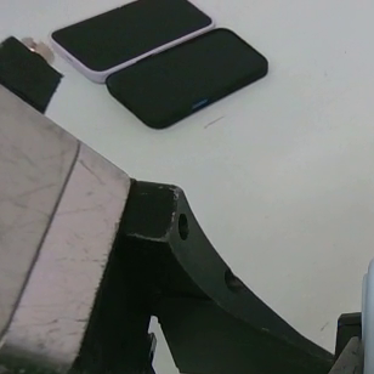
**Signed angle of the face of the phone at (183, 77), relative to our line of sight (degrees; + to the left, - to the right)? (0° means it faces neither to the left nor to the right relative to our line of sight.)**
6

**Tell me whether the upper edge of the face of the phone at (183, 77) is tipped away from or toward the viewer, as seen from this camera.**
Away

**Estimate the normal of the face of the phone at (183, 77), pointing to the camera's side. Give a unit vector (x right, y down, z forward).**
(-0.10, -0.62, -0.78)

